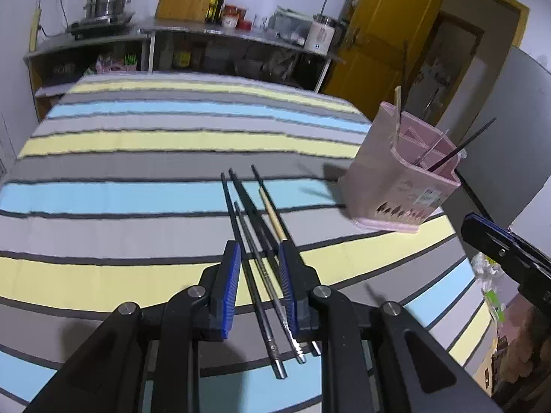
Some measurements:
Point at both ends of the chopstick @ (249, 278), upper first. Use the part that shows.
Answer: (221, 173) and (282, 379)
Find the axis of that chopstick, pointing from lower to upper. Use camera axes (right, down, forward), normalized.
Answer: x=-0.32, y=-0.78, z=0.53
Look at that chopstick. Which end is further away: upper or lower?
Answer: The upper end.
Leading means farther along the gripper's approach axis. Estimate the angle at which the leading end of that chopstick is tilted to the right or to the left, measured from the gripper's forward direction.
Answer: 19 degrees to the left.
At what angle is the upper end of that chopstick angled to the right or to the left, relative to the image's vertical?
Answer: 16 degrees to the left.
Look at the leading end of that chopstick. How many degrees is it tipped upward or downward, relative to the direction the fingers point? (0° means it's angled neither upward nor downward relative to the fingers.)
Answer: 34 degrees upward.
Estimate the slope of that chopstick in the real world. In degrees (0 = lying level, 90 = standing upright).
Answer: 1 degree.
